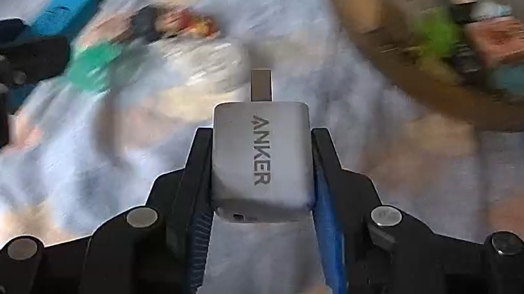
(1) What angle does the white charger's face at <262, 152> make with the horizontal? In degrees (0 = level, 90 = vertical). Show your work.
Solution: Normal (right, down, forward): x=-0.05, y=-0.35, z=-0.94
Up: x=0.00, y=-0.58, z=-0.81
Result: 15°.
